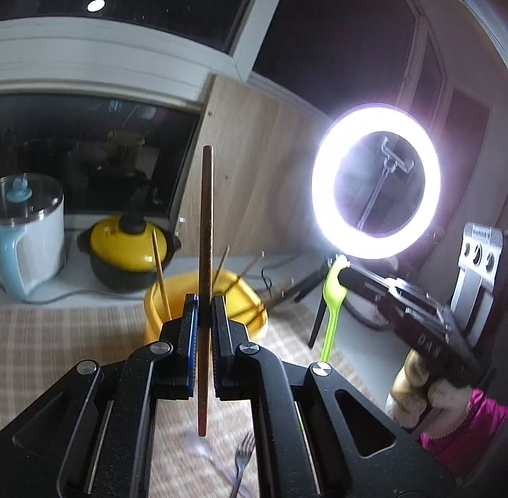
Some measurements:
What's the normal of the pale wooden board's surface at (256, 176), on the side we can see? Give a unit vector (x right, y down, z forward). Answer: (0.56, 0.54, -0.63)
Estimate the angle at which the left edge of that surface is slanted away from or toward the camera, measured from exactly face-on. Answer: Toward the camera by 38 degrees.
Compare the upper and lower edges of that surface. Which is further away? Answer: The lower edge.
